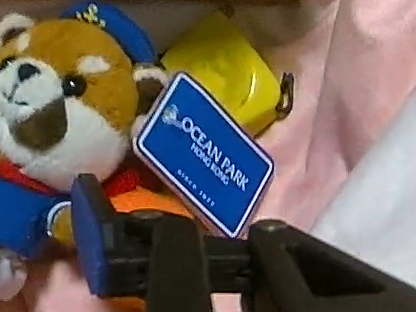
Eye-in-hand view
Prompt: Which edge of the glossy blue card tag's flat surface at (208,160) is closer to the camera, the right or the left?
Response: Left

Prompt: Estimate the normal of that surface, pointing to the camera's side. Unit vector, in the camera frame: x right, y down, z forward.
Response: (0.65, -0.10, -0.76)

